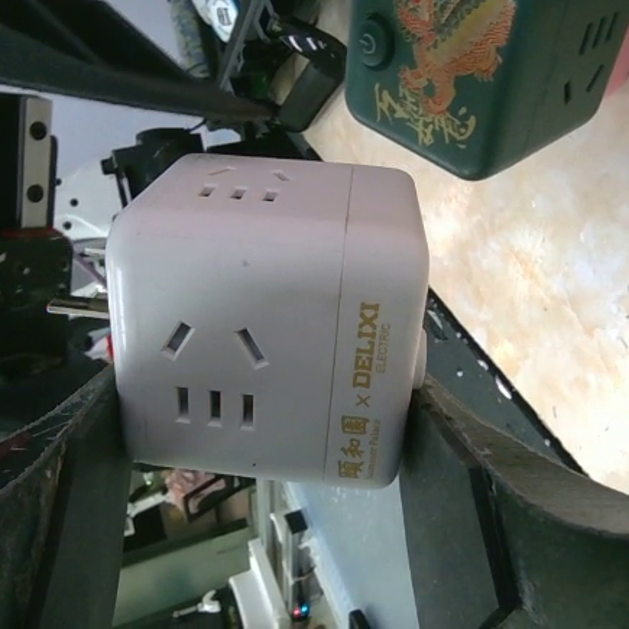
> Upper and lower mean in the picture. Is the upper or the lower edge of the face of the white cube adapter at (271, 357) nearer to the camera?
upper
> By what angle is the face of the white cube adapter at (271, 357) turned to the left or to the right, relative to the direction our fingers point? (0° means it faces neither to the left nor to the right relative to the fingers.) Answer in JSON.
{"direction": "left", "degrees": 6}
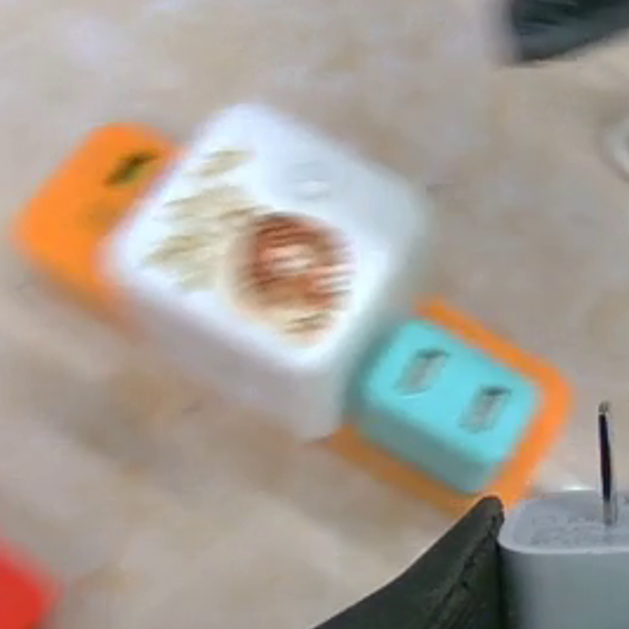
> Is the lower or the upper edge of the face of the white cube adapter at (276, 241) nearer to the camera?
lower
